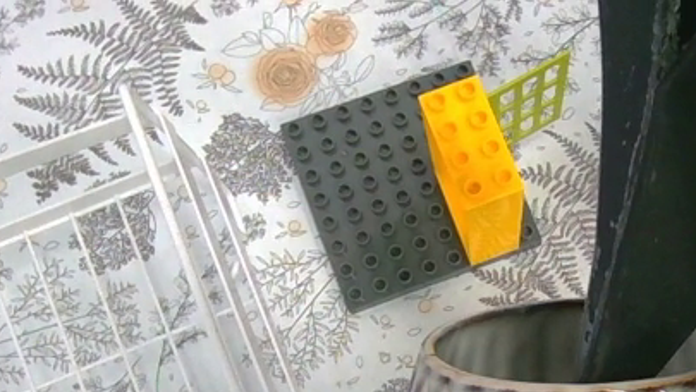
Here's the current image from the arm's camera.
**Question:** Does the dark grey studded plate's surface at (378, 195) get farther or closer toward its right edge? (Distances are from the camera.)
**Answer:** Closer.

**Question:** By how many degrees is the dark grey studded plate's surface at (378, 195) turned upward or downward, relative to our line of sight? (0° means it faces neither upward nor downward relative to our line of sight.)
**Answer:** Up by 22°.

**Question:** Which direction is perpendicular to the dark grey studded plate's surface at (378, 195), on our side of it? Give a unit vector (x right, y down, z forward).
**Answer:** x=-0.22, y=-0.37, z=-0.90

